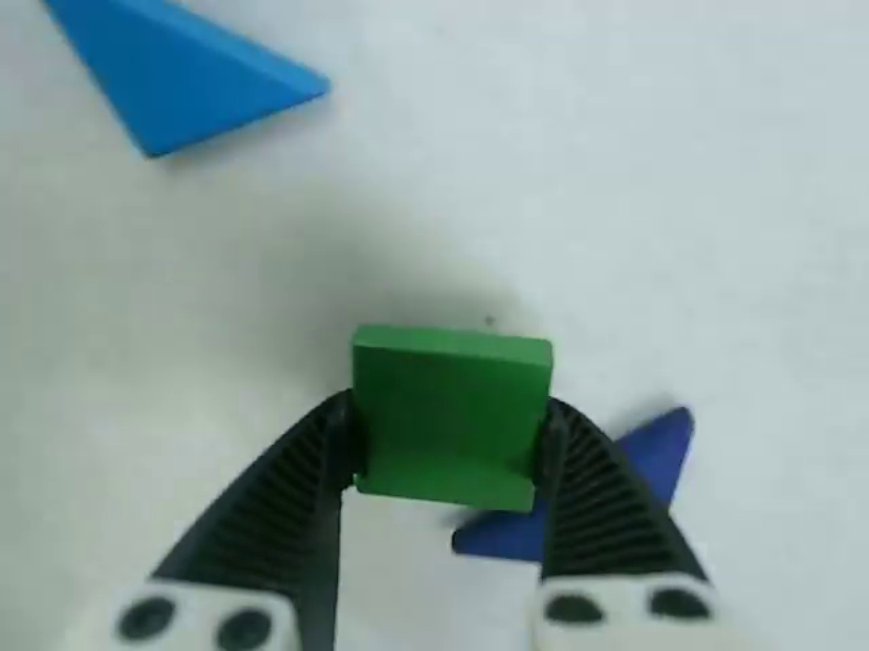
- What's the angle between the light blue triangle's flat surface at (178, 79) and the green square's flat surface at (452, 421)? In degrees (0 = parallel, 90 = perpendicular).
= 5°.
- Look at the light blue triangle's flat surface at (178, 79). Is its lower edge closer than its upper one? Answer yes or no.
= No.
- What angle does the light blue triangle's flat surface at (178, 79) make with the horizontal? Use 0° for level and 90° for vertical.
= 4°.
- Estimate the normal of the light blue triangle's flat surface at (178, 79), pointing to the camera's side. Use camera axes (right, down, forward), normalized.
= (-0.05, 0.52, -0.85)
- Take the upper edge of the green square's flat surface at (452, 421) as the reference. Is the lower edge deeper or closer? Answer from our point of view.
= Deeper.
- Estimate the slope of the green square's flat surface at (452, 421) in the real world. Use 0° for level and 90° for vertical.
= 4°.
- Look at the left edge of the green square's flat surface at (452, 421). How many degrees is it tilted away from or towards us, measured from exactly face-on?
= 5° away.
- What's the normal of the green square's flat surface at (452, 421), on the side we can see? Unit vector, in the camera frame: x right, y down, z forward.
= (-0.09, 0.45, -0.89)
